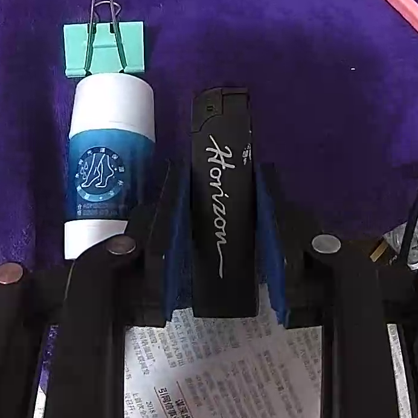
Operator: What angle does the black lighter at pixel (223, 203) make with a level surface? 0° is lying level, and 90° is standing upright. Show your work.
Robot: Ends: upper (218, 88); lower (227, 317)
Axis, lower to upper (right, down, forward): (-0.03, -0.99, 0.14)
Up: (0.13, -0.20, -0.97)
Result: 4°
